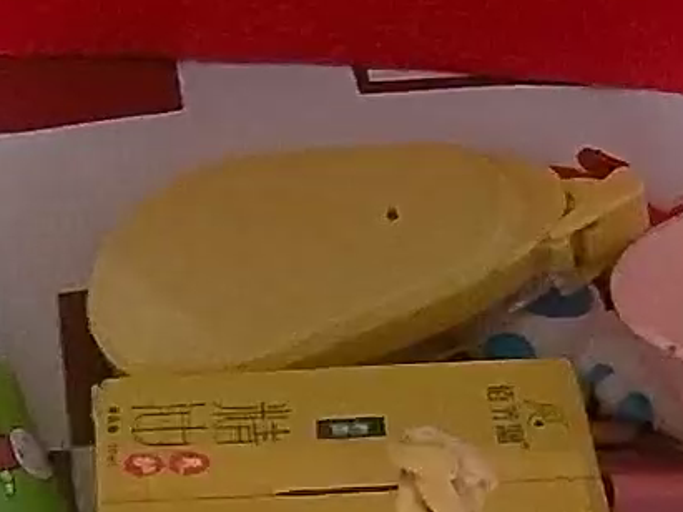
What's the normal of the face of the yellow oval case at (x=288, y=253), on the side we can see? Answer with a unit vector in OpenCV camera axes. (-0.20, -0.66, -0.72)
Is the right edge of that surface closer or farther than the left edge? Closer
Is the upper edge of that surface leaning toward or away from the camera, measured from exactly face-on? Away
